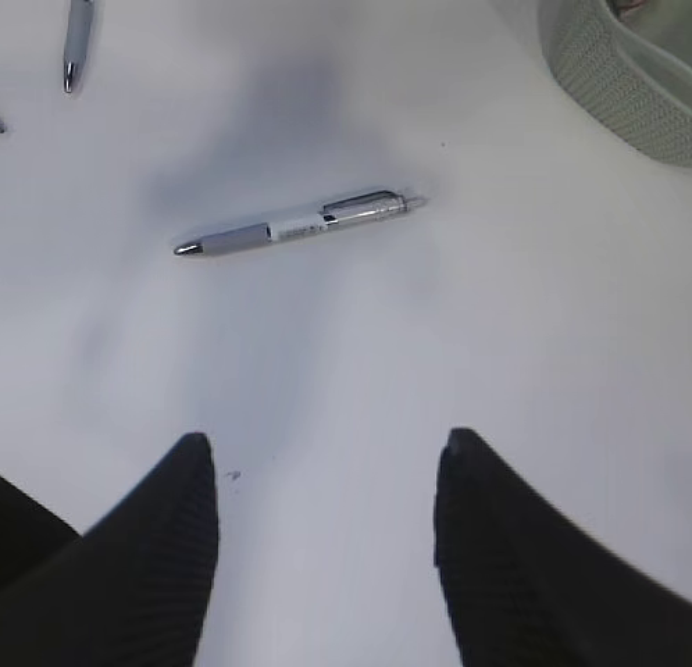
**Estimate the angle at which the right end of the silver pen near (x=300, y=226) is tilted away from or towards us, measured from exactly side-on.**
7° away.

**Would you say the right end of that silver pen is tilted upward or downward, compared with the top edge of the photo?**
Up.

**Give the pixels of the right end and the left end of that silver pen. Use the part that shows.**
(x=425, y=196) and (x=174, y=255)

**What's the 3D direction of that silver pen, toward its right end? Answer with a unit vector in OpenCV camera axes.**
(0.96, -0.25, 0.14)

